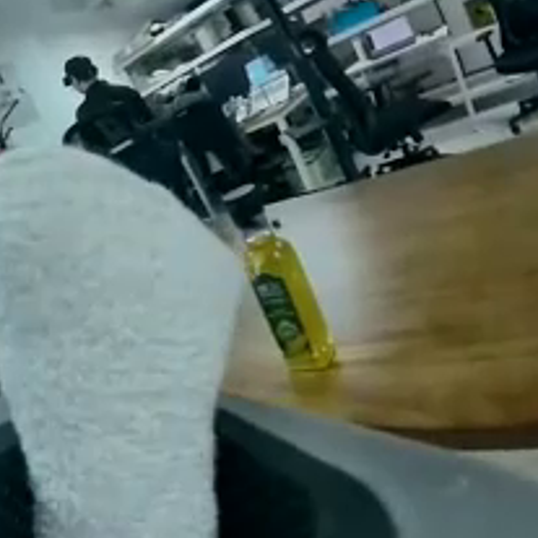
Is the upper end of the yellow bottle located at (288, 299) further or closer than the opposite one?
Closer.
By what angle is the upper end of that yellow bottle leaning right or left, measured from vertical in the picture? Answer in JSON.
{"direction": "left", "degrees": 22}
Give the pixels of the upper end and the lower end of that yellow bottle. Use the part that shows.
(259, 229) and (316, 373)
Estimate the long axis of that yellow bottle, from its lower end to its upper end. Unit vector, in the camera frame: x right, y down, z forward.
(-0.35, -0.85, -0.39)
